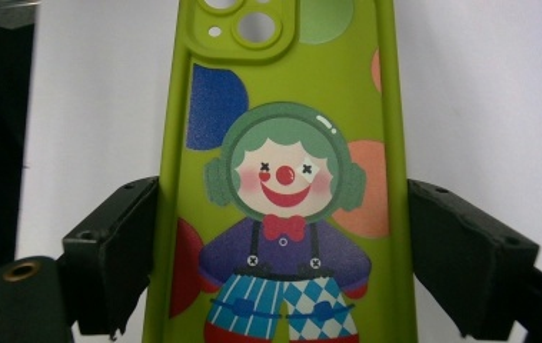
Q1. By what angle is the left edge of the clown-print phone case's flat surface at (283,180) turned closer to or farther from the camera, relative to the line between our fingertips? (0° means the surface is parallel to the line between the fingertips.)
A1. 0°

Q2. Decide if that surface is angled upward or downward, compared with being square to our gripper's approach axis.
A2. up

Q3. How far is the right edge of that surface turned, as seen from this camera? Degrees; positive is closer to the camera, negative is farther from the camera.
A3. -7

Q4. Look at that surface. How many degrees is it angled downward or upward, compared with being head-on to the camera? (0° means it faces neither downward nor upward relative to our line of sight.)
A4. up by 12°

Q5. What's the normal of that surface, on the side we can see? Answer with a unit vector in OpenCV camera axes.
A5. [0.07, -0.23, -0.97]

